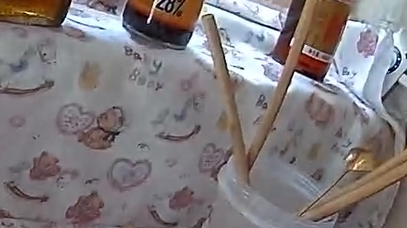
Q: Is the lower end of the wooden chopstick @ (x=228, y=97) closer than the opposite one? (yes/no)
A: No.
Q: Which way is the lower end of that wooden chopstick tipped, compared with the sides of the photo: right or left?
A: Right.
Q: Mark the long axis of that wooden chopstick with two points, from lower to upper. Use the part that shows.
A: (x=245, y=182) and (x=206, y=12)
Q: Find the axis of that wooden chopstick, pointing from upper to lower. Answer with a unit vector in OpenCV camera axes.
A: (0.23, 0.85, 0.47)
